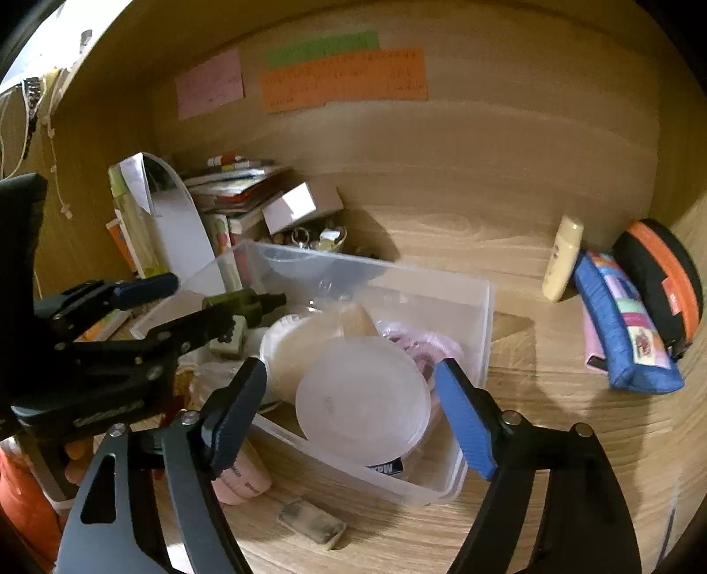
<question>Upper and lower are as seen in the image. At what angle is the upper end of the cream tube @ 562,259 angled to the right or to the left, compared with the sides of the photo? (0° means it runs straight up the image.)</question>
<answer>16° right.</answer>
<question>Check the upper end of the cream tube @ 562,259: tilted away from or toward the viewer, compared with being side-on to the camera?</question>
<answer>Toward.</answer>
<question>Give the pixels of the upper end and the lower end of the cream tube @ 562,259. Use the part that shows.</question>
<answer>573,217 and 548,301</answer>
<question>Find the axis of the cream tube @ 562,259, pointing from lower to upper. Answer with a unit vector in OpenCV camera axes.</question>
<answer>x=-0.11, y=-0.81, z=-0.58</answer>
